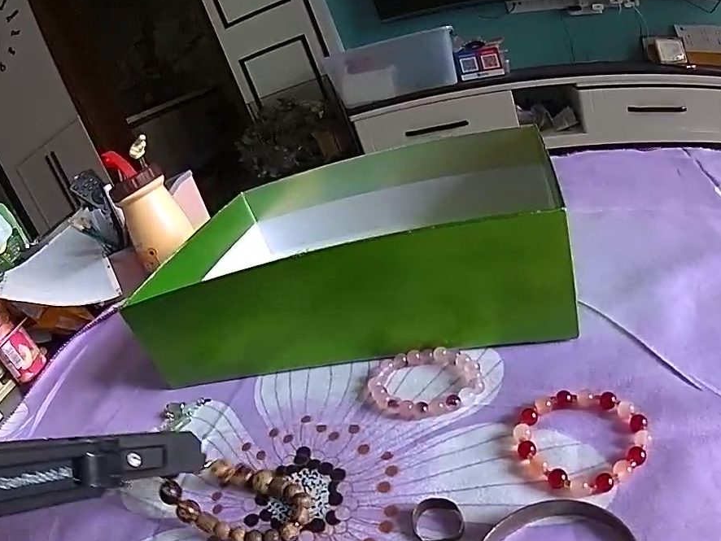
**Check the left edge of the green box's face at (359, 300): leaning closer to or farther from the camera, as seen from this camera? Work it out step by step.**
Normal (right, down, forward): x=-0.22, y=0.49, z=-0.84
Result: farther from the camera

